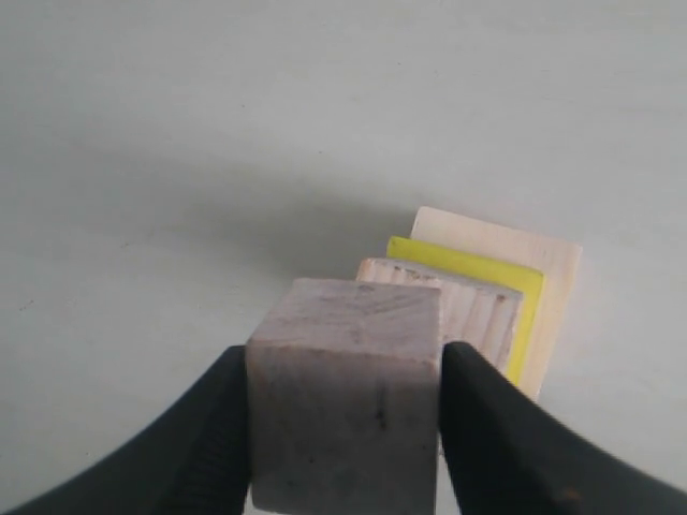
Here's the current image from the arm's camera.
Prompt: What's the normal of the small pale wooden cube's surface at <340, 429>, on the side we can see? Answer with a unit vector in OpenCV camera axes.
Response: [-0.19, 0.24, -0.95]

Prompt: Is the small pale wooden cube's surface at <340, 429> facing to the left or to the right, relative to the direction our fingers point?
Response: to the left

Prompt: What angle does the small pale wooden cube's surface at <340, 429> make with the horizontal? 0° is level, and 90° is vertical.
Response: 17 deg

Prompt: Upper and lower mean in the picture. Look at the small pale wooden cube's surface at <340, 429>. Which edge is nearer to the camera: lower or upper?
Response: the upper edge

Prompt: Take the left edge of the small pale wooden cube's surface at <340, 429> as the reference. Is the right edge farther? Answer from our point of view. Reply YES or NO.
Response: NO

